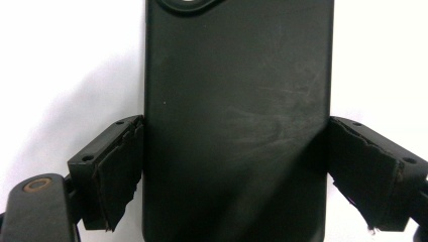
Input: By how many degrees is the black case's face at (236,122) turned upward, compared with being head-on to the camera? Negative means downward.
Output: -2
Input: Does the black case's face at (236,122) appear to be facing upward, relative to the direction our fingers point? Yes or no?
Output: Yes
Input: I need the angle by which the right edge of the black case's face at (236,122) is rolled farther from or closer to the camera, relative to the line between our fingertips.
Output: 1° closer to the camera
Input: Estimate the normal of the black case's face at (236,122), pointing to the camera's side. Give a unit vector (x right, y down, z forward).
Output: [-0.01, 0.04, -1.00]
